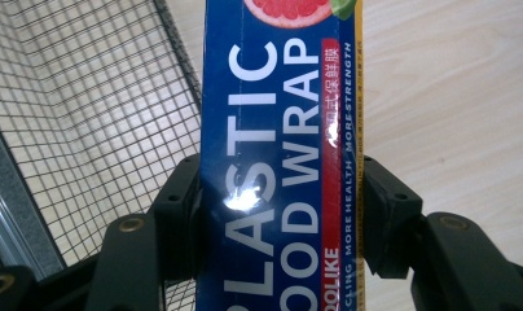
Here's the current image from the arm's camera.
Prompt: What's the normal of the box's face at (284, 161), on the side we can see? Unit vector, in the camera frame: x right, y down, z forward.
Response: [-0.12, -0.06, -0.99]

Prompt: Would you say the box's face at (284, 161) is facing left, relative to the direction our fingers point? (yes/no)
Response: Yes

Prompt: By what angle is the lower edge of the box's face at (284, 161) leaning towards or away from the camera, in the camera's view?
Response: Towards by 2°

